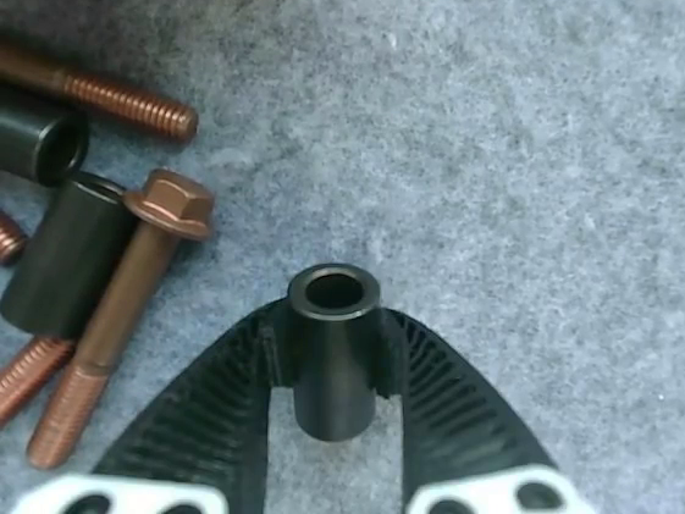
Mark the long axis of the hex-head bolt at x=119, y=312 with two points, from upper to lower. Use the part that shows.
x=188, y=179 and x=42, y=469
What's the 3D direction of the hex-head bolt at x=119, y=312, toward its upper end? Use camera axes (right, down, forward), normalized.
(0.48, -0.84, -0.25)
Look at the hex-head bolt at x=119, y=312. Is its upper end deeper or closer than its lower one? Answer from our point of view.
closer
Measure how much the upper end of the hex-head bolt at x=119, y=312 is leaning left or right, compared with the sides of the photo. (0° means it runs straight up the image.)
27° right
